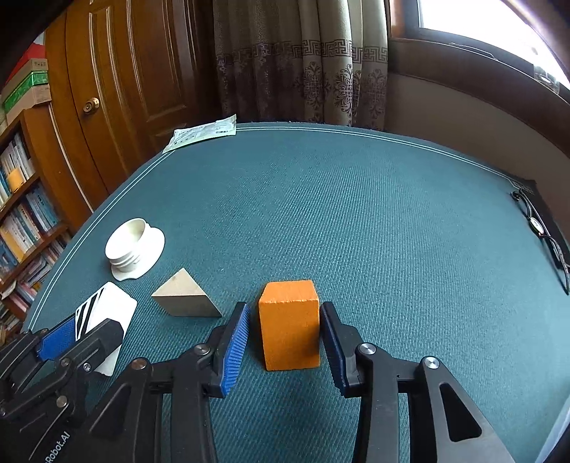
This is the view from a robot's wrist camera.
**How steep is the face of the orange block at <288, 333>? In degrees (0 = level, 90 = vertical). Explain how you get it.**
Normal (right, down, forward): [0.00, -0.04, -1.00]
Up: [-0.09, -0.70, -0.71]
Result: 43 deg

